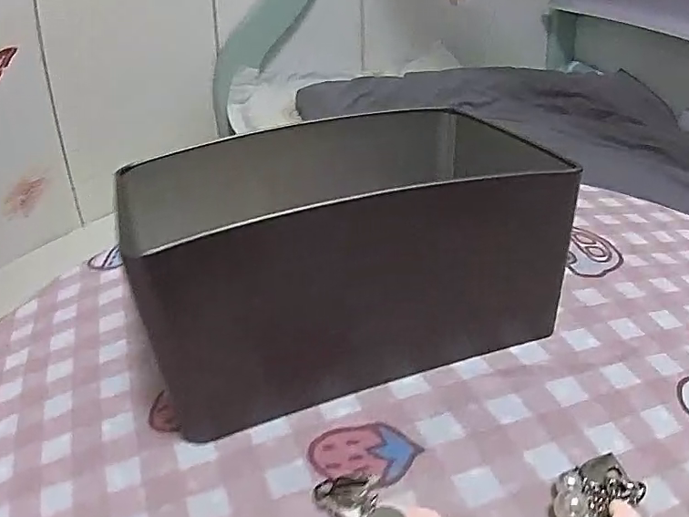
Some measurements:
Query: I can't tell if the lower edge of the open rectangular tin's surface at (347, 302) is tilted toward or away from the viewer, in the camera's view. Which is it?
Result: away
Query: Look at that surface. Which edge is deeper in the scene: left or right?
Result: right
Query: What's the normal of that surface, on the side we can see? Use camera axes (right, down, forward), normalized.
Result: [0.37, 0.42, -0.83]
